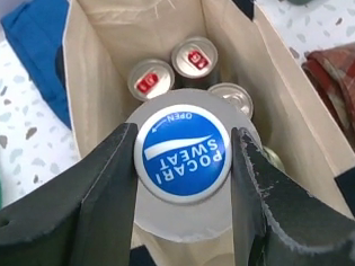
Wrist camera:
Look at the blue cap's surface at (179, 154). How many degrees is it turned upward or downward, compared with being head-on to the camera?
5° down
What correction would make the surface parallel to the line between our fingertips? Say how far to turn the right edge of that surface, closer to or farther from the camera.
Turn it 2° closer to the camera
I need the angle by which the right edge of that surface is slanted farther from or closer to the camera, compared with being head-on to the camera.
1° closer
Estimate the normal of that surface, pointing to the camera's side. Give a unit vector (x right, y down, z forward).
[-0.02, 0.05, -1.00]
